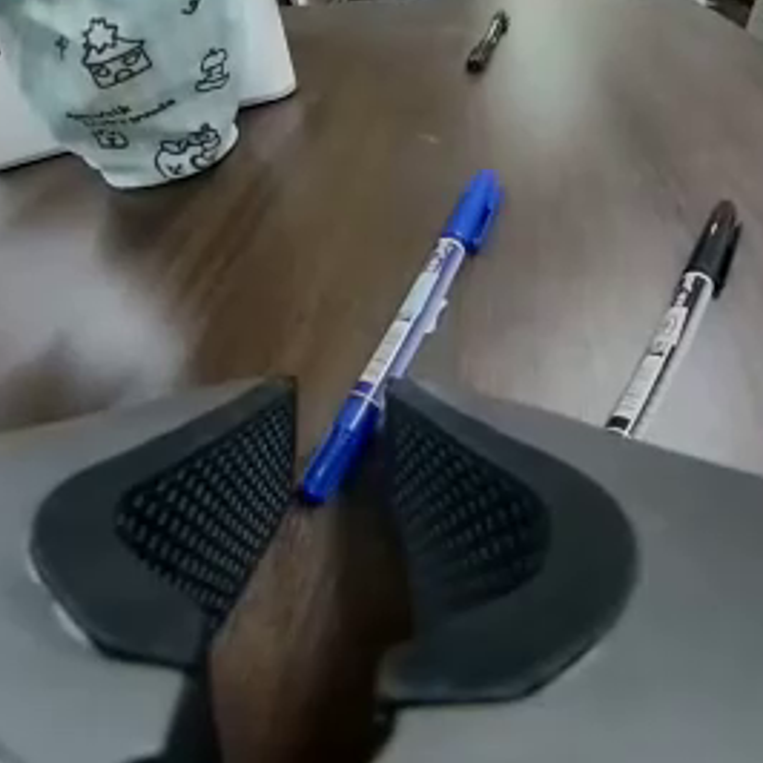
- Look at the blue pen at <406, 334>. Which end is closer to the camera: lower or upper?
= Lower
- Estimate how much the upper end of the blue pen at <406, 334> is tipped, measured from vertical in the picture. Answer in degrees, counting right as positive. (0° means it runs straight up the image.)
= 30
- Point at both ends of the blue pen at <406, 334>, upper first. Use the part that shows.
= <493, 172> and <304, 499>
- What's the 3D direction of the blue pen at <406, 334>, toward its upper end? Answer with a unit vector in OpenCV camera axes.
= [0.48, -0.80, 0.37]
